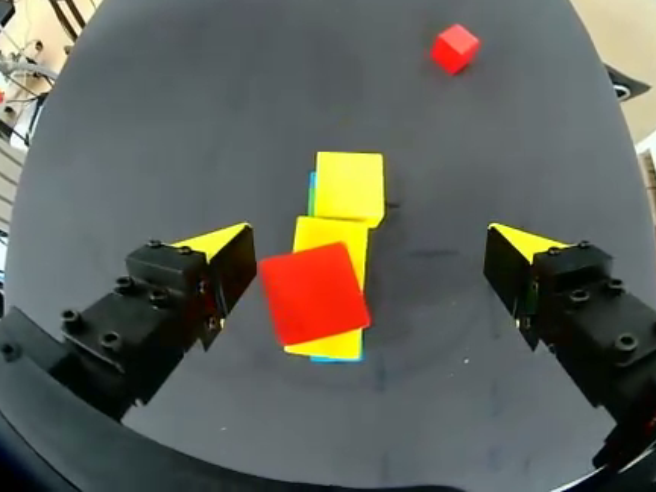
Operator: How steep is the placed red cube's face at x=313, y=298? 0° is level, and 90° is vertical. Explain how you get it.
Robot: Normal (right, down, forward): [0.01, -0.17, -0.99]
Up: [-0.04, -0.12, -0.99]
Result: 4°
